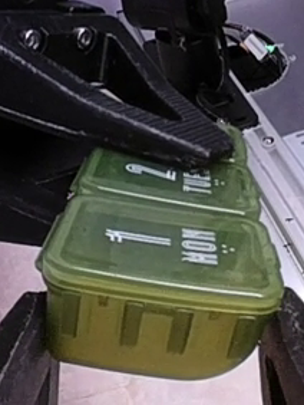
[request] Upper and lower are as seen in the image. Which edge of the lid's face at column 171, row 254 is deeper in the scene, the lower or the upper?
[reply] Upper
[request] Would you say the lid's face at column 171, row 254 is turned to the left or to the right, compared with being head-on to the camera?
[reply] Right
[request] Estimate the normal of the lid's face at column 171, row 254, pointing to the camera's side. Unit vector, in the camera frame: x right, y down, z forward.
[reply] [0.17, -0.85, -0.50]
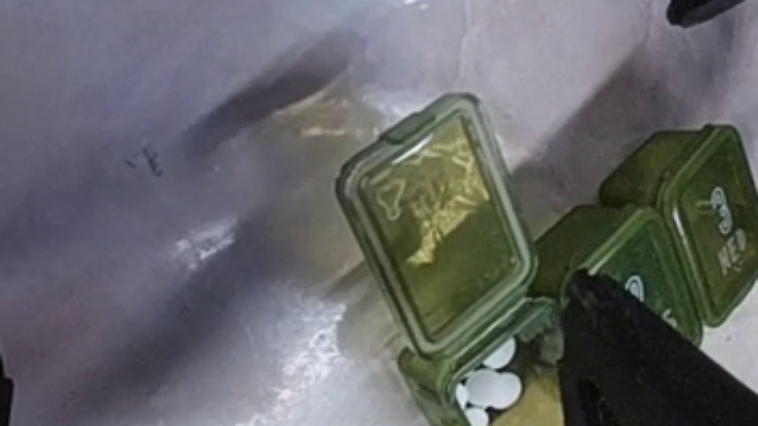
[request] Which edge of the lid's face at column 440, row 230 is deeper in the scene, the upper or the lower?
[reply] Lower
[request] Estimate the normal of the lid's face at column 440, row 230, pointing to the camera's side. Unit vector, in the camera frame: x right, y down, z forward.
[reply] [0.52, 0.16, -0.84]
